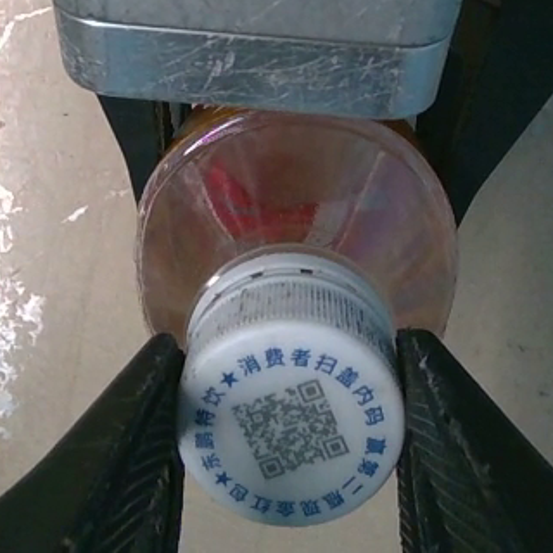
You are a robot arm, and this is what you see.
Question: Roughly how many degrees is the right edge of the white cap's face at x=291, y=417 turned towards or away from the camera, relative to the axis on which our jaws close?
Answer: 2 degrees towards

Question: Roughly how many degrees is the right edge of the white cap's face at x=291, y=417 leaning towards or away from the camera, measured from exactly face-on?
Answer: 3 degrees towards

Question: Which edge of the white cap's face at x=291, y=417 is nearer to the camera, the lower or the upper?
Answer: upper

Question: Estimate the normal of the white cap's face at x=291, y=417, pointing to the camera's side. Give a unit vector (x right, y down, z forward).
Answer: (-0.06, 0.41, -0.91)

